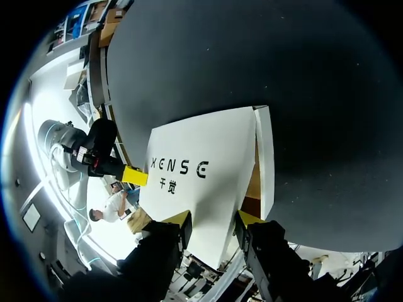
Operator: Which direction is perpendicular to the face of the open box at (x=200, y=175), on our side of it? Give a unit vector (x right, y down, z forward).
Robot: x=-0.70, y=-0.20, z=-0.68
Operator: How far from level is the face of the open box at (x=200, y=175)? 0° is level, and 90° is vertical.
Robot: 34 degrees
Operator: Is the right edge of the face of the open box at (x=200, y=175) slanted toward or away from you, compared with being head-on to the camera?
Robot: toward
